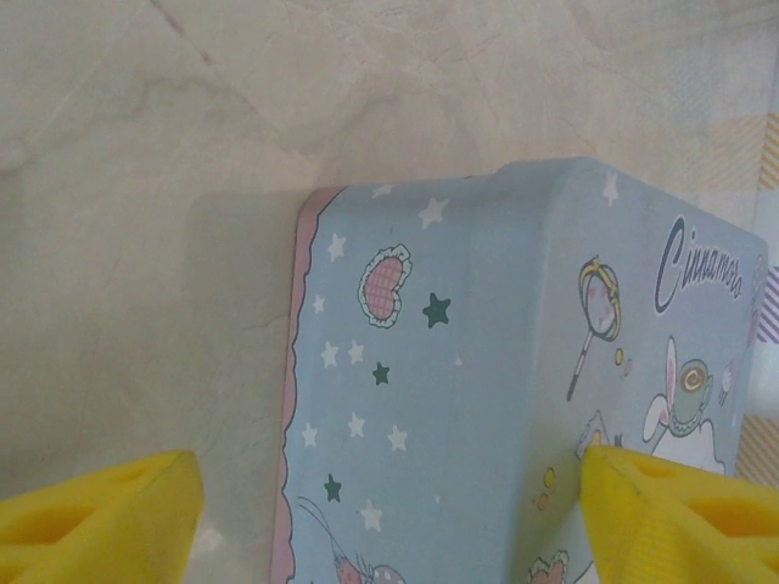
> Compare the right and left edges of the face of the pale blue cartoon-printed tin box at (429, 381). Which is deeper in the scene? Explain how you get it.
Normal (right, down, forward): [-0.71, -0.04, -0.70]
Result: left
